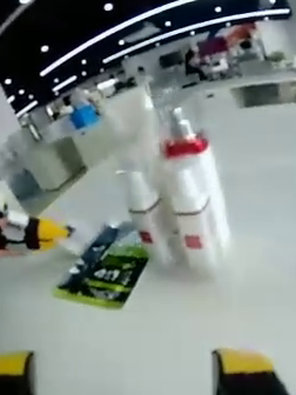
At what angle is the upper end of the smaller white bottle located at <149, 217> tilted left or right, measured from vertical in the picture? left by 20 deg
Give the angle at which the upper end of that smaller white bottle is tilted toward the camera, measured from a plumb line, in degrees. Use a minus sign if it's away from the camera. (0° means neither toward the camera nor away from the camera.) -3
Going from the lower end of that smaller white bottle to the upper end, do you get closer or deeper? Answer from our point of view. closer
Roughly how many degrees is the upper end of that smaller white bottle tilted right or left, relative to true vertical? right by 1 deg
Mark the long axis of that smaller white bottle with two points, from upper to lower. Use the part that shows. <131, 169> and <166, 265>
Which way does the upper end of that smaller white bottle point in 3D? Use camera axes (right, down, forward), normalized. (-0.32, -0.89, -0.34)
